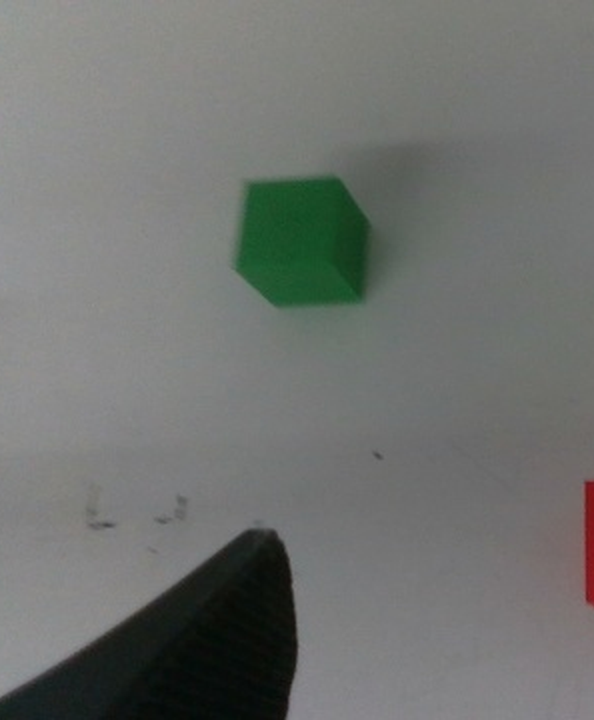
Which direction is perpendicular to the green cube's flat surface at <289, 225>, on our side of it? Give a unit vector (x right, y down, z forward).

(-0.34, -0.34, -0.88)

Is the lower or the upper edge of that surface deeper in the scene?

Upper

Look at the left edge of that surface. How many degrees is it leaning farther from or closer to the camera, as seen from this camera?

23 degrees farther

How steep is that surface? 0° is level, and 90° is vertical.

2 degrees

